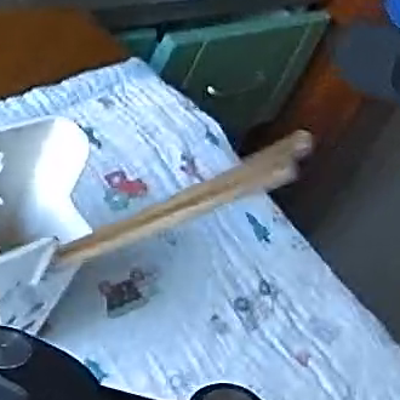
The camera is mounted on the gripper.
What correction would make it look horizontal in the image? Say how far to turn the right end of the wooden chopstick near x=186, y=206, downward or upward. turn it down by 23°
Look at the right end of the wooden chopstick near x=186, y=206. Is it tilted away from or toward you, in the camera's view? toward
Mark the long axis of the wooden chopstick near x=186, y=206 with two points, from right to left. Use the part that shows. x=315, y=146 and x=53, y=259
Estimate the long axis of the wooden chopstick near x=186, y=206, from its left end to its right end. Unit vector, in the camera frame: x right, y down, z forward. x=0.77, y=-0.31, z=-0.56
